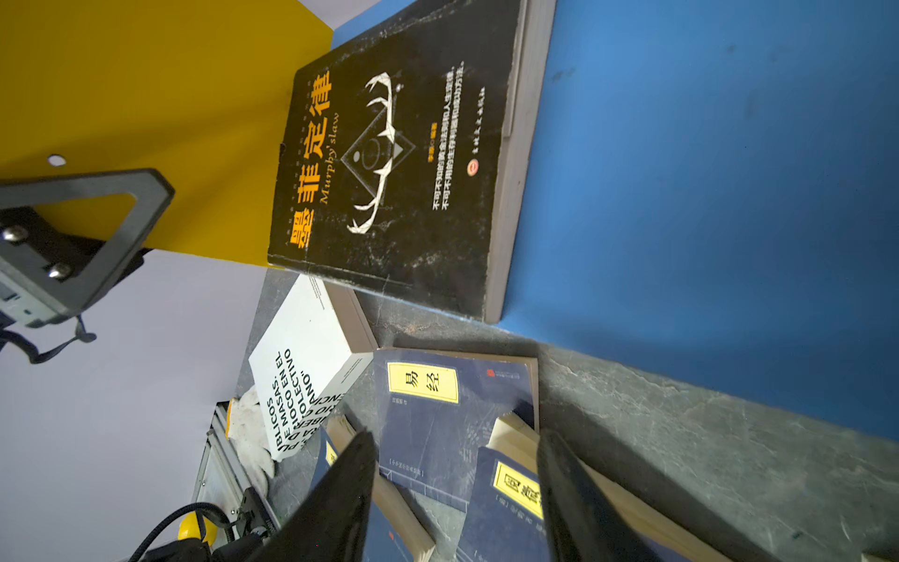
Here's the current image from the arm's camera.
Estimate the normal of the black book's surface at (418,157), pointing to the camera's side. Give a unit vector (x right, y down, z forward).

x=-0.62, y=-0.06, z=-0.78

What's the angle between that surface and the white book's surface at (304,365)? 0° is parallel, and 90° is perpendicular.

2°.

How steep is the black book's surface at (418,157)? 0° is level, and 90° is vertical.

4°.

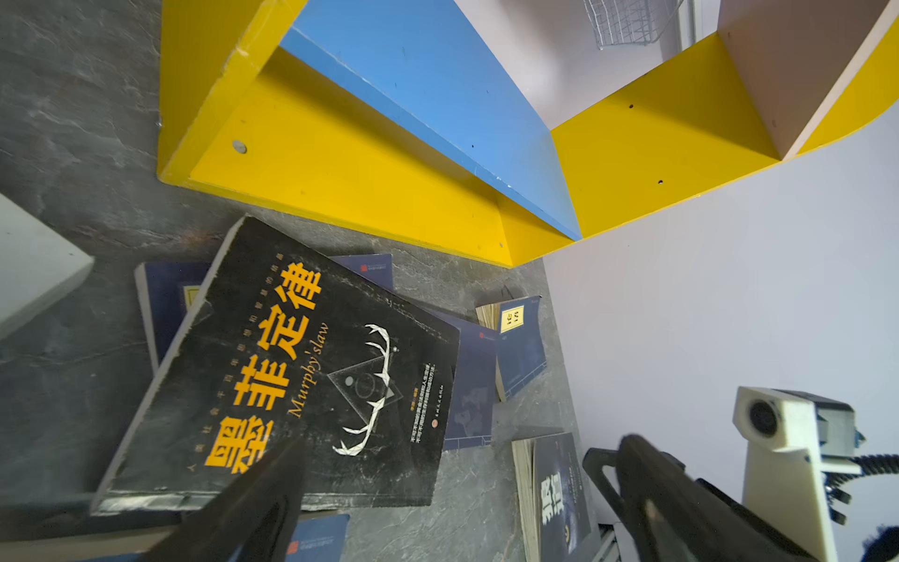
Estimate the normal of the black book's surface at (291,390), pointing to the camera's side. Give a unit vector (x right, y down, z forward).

x=0.75, y=-0.19, z=-0.63

